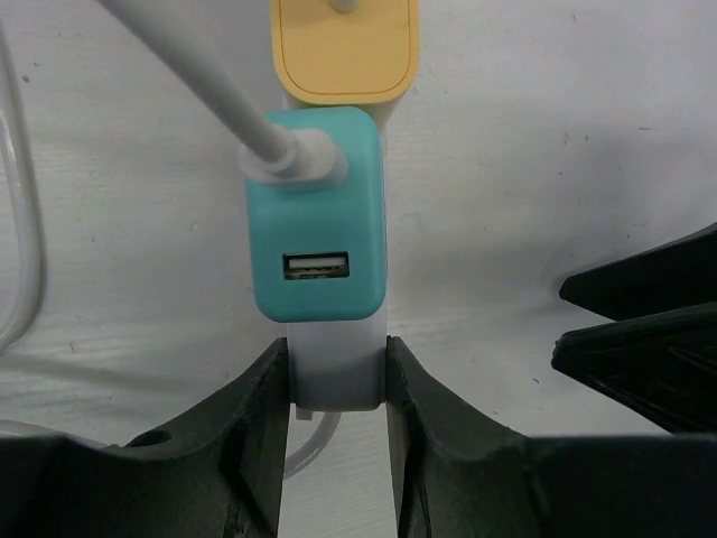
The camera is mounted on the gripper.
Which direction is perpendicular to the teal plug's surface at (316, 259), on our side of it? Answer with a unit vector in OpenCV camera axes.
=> [0.04, 0.23, -0.97]
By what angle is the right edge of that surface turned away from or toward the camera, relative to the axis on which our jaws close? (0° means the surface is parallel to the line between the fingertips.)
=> 2° away.
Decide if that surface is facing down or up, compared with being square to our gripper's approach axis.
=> Up.
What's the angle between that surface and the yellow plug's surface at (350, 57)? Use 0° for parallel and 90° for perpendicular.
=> 11°.
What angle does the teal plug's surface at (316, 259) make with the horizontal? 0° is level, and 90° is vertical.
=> 18°.
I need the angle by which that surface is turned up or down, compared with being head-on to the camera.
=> 12° down.
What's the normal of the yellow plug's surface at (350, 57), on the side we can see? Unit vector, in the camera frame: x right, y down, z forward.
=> [0.07, 0.05, -1.00]
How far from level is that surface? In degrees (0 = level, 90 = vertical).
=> 15°.
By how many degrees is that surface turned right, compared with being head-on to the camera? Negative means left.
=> 3
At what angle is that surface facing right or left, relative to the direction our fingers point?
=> 6° right.
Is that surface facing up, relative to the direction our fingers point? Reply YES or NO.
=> YES
